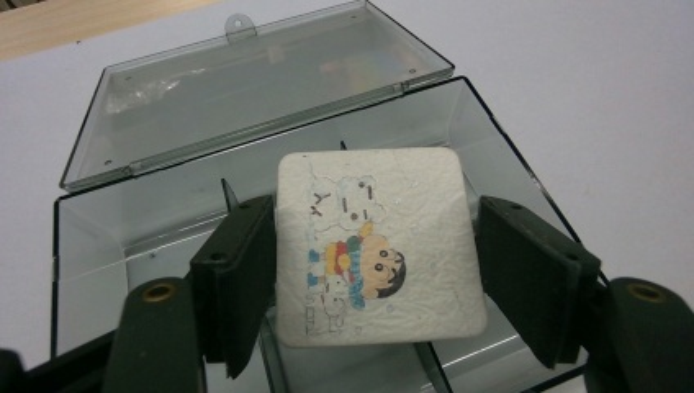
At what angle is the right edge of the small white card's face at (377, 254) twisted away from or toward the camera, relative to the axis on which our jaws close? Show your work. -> Normal (right, down, forward): (-0.02, -0.29, -0.96)
Line between the fingertips: (1.00, 0.01, 0.00)
Result: toward by 1 degree
